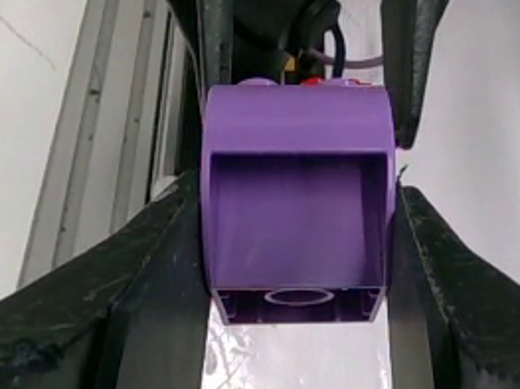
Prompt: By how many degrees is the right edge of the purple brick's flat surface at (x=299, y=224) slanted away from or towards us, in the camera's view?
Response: 4° towards.

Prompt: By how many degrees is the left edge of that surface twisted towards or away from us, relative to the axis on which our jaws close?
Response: 1° away.

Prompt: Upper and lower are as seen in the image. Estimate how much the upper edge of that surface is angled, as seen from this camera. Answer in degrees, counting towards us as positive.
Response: -5

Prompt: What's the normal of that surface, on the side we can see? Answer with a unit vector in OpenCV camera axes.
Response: [-0.12, -0.13, -0.98]

